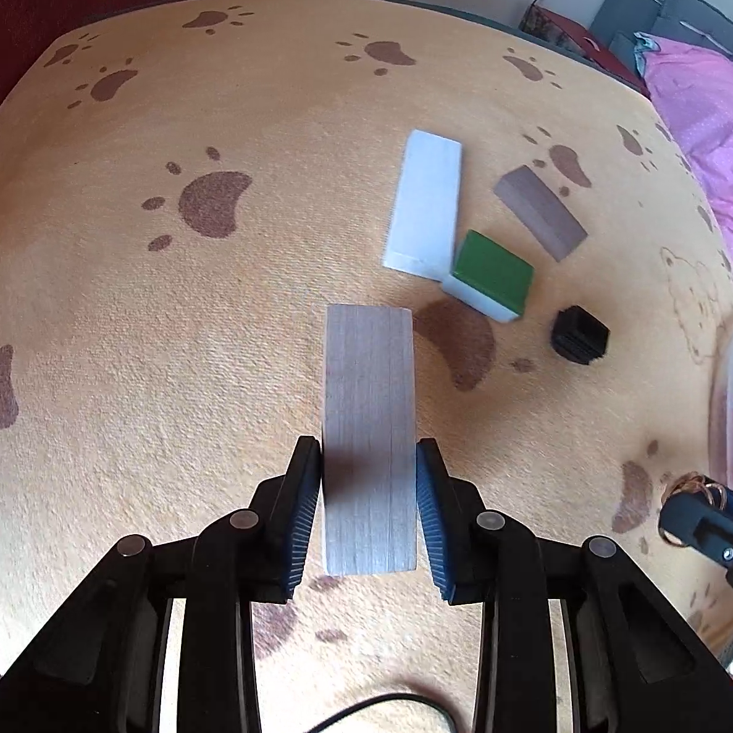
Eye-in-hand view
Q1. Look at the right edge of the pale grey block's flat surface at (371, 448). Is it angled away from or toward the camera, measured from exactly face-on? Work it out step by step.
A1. Normal (right, down, forward): [0.13, -0.21, -0.97]
Result: Away from the camera.

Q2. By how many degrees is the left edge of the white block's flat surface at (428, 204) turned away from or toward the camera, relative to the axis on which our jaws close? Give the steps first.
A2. Normal (right, down, forward): [0.13, -0.22, -0.97]
Line between the fingertips: [1.00, 0.01, 0.02]
Result: 6° toward the camera.

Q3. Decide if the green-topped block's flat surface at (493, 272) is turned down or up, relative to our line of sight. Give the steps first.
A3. Normal (right, down, forward): [0.15, -0.20, -0.97]
Result: Up.

